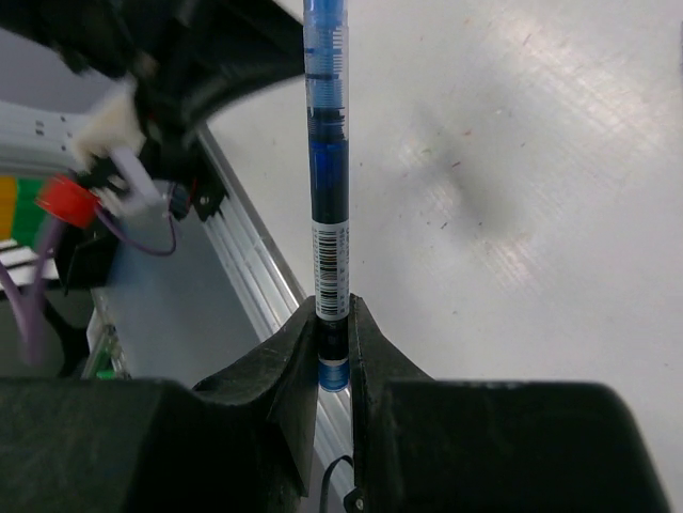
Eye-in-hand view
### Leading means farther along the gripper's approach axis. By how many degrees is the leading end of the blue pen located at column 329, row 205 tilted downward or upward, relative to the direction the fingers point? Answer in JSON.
{"direction": "up", "degrees": 67}

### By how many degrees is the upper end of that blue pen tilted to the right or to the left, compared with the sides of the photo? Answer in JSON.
{"direction": "left", "degrees": 2}

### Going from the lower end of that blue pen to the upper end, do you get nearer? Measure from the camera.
yes

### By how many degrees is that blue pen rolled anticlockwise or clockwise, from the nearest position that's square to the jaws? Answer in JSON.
{"direction": "none", "degrees": 0}

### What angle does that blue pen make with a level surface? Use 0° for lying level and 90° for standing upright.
20 degrees

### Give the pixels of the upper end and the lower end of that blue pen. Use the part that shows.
column 322, row 0 and column 336, row 390

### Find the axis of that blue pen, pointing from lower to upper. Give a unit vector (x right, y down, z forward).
[-0.02, -0.89, -0.46]

